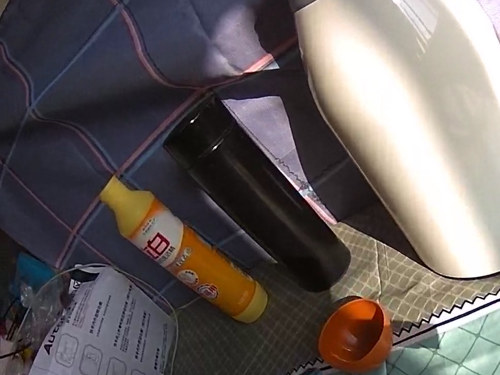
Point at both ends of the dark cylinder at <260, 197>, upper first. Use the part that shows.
<184, 115> and <339, 278>
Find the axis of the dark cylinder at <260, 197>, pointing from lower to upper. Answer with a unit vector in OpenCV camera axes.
x=-0.66, y=-0.67, z=-0.34
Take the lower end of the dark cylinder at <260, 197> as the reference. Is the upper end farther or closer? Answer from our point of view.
Closer
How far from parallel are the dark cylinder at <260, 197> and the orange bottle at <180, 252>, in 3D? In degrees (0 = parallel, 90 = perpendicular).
3°
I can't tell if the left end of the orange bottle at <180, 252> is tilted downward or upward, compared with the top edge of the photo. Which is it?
Up
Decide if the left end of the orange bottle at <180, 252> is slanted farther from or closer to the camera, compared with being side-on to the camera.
Closer
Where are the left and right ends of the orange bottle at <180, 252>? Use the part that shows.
<105, 186> and <261, 314>
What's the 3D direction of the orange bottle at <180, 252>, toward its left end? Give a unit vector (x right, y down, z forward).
x=-0.68, y=-0.67, z=-0.29
